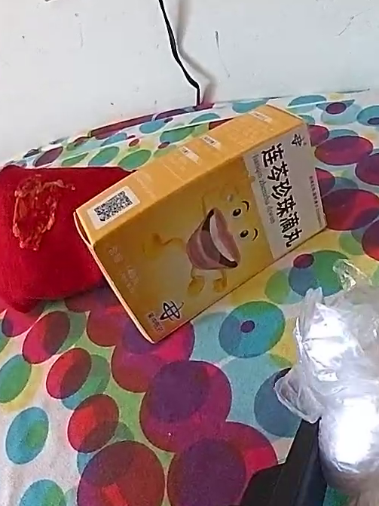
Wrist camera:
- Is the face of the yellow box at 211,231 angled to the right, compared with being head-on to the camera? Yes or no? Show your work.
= Normal (right, down, forward): x=0.40, y=0.44, z=-0.80
Result: yes
